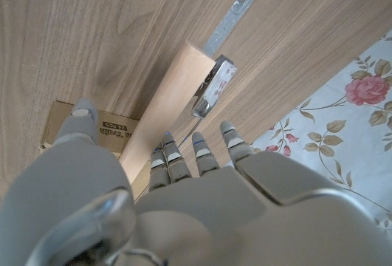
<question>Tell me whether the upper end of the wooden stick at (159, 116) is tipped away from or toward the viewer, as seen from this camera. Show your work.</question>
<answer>Ends: upper (201, 50); lower (121, 176)
Axis, lower to upper (right, down, forward): [0.61, -0.69, -0.40]
Result: Toward</answer>
